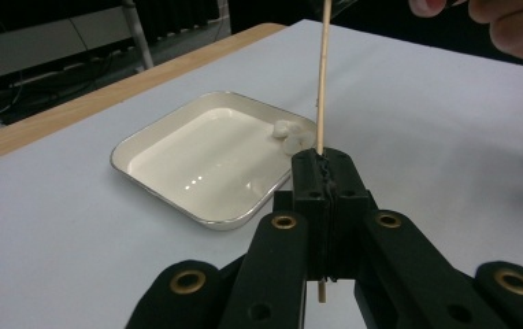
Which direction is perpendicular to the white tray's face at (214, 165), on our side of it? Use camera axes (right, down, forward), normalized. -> x=-0.06, y=-0.73, z=-0.68
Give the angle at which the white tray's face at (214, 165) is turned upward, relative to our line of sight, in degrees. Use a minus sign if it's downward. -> 48
